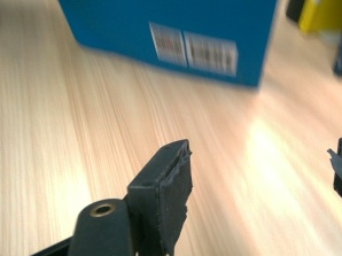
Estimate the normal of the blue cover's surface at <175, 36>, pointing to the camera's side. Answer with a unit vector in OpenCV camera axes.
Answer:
x=-0.39, y=0.73, z=-0.55
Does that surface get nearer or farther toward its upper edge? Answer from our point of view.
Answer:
nearer
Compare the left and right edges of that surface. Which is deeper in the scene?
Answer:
the left edge
